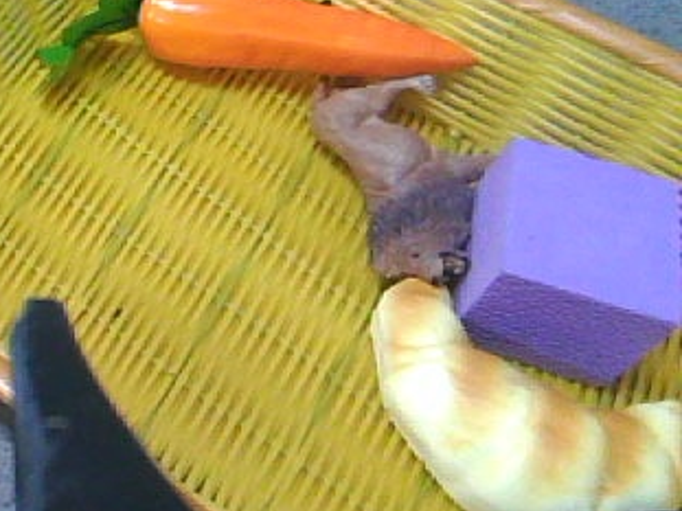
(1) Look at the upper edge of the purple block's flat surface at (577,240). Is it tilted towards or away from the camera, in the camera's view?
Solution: away
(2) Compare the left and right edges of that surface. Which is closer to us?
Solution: left
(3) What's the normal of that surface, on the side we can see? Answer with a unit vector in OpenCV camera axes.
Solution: x=0.27, y=-0.48, z=-0.83
